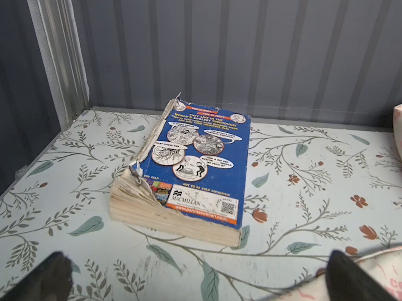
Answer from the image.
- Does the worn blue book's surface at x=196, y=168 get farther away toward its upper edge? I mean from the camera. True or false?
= True
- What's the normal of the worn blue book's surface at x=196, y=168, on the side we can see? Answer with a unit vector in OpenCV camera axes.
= x=0.08, y=-0.78, z=-0.62
